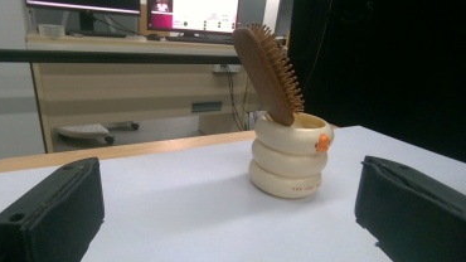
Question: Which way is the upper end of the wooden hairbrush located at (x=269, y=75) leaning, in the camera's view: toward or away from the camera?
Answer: toward

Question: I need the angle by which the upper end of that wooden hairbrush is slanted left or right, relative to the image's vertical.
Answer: left by 23°

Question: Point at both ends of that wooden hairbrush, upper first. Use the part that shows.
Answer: (x=246, y=23) and (x=290, y=125)

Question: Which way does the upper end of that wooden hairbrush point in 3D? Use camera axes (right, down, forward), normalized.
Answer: x=-0.43, y=-0.83, z=-0.36

